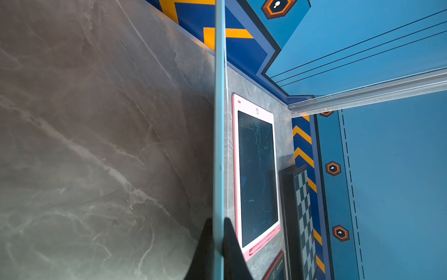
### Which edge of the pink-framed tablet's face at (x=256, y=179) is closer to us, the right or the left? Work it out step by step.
Normal (right, down, forward): (0.77, -0.10, -0.63)
Result: The left edge

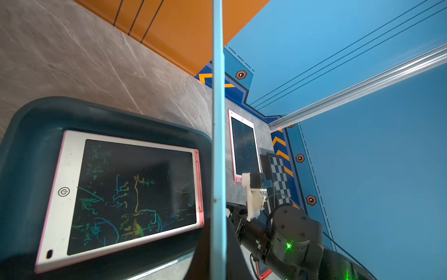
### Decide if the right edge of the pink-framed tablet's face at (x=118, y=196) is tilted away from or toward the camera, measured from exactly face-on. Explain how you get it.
Normal (right, down, forward): (0.71, -0.31, -0.64)
Result: Away from the camera

